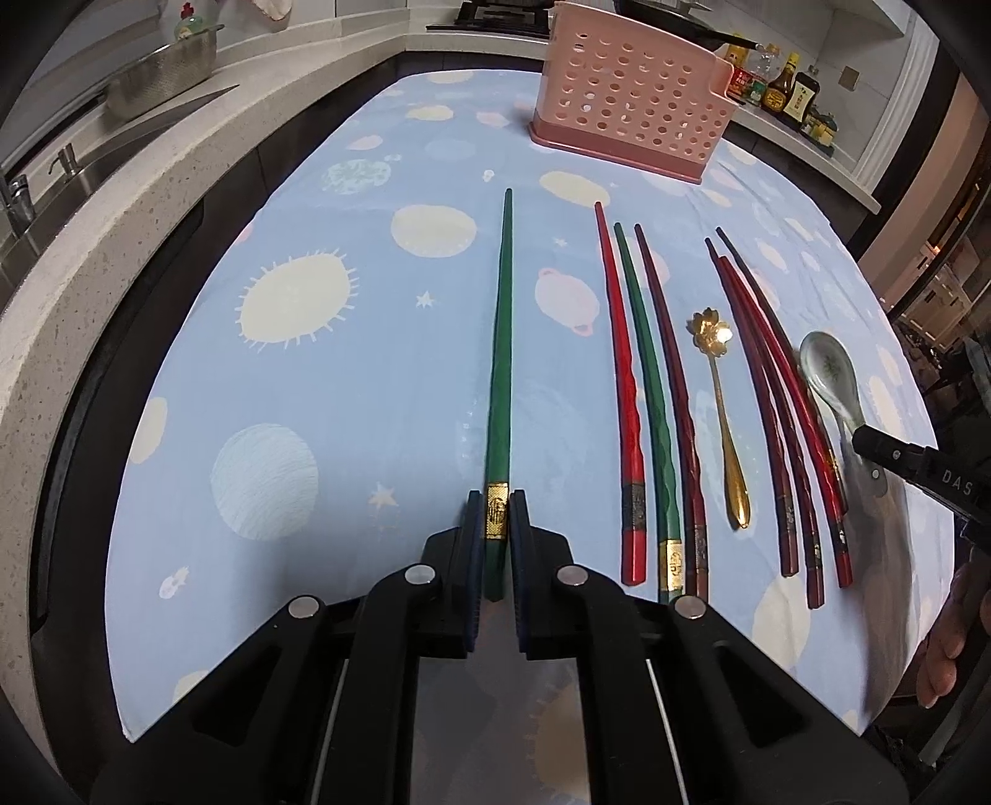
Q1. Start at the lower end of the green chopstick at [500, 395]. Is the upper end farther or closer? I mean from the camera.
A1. Farther

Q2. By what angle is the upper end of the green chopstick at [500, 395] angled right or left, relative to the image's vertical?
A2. Right by 2 degrees

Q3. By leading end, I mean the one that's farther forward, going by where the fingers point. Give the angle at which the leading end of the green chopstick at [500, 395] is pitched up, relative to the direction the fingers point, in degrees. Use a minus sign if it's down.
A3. 45

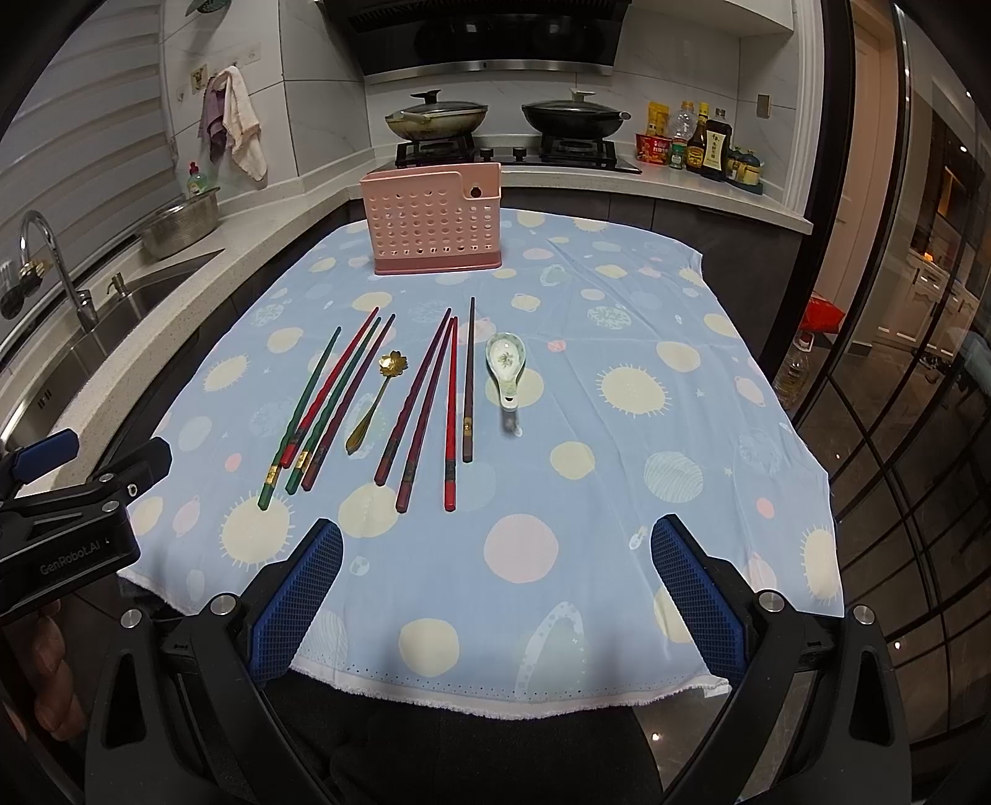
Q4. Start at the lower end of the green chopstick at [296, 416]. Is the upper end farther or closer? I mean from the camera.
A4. Farther

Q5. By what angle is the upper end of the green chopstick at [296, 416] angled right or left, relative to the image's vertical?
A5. Right by 24 degrees

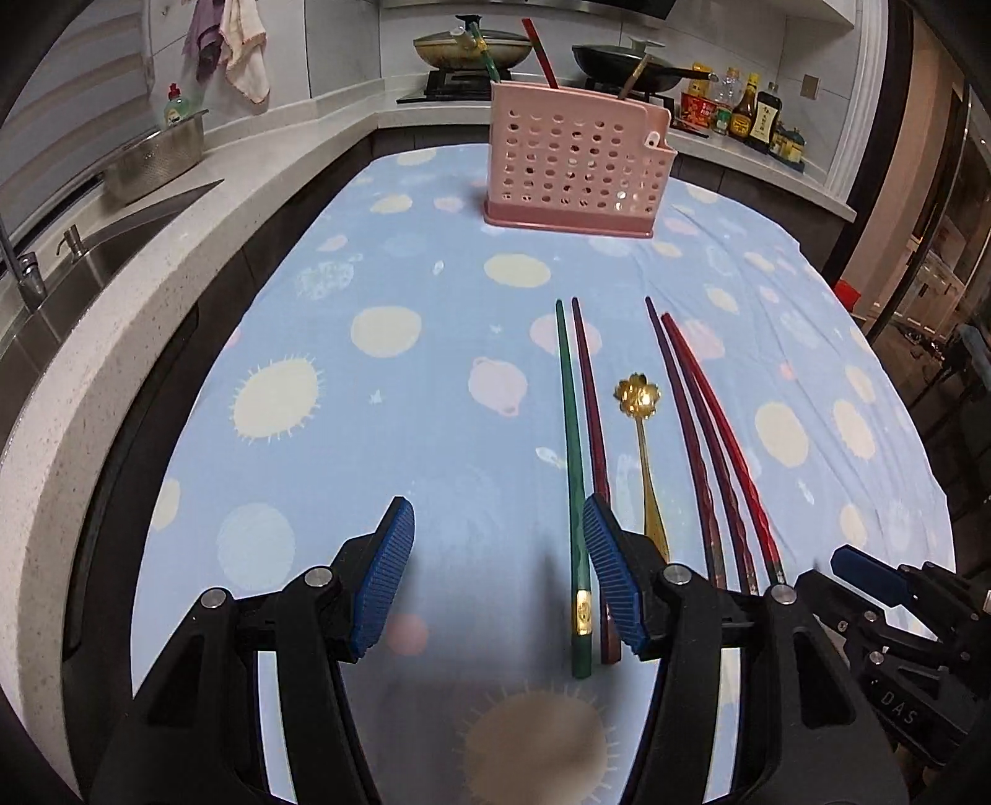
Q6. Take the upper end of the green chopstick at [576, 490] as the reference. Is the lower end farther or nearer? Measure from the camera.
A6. Nearer

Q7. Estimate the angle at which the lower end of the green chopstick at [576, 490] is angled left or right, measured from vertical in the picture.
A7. Right by 3 degrees

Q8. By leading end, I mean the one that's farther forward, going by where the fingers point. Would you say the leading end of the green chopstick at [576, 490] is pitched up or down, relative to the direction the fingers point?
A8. Up

